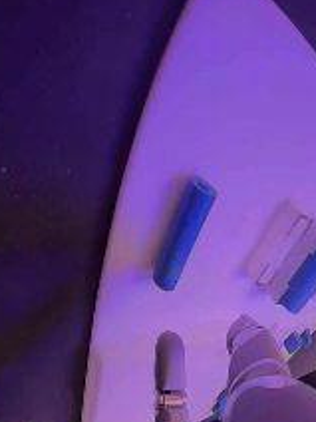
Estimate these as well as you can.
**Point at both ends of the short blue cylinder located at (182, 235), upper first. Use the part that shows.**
(205, 182) and (161, 288)

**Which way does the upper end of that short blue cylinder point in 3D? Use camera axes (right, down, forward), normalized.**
x=0.35, y=-0.85, z=-0.39

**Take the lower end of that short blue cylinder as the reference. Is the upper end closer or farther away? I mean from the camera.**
Closer.

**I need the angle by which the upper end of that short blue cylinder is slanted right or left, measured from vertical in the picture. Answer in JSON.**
{"direction": "right", "degrees": 22}

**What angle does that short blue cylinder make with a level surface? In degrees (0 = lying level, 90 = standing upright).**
1°.

